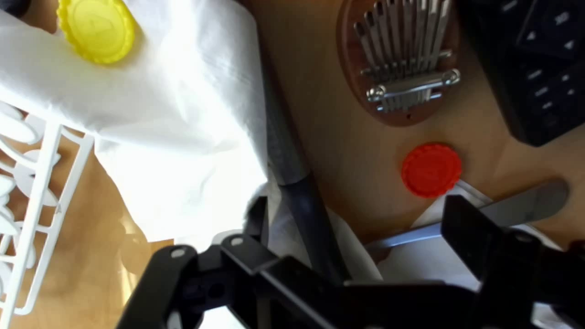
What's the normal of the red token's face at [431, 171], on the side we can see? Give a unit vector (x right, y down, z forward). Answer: [-0.03, 0.36, -0.93]
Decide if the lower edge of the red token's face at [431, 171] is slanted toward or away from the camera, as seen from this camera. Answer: Away.
